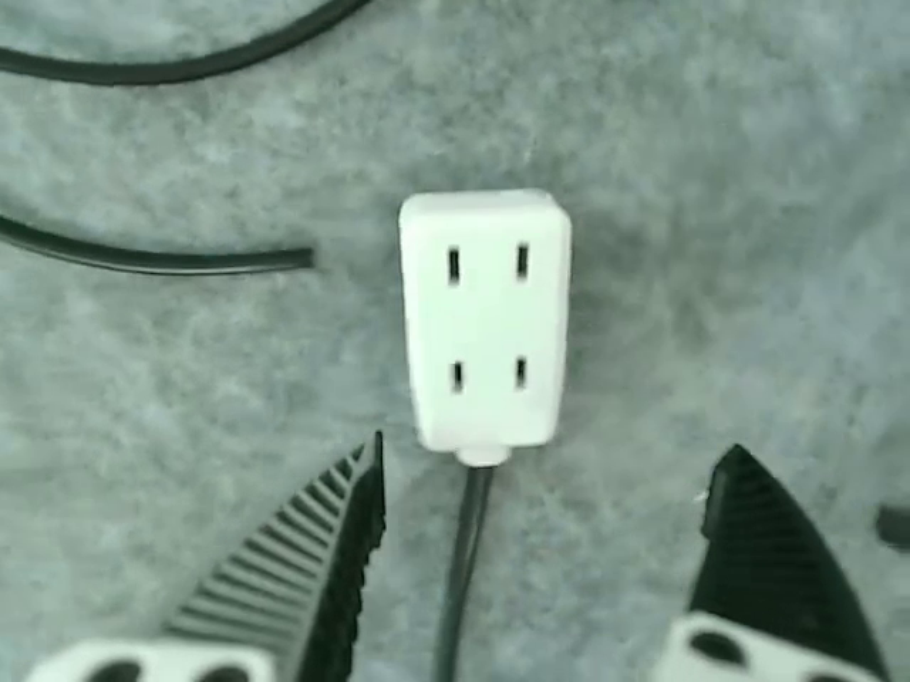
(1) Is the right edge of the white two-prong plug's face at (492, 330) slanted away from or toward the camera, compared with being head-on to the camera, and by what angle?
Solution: 7 degrees away
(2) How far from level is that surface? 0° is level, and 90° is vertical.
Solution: 8 degrees
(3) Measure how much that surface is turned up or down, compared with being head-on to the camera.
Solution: 21 degrees down
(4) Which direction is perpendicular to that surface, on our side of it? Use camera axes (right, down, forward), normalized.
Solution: [0.07, 0.38, -0.92]
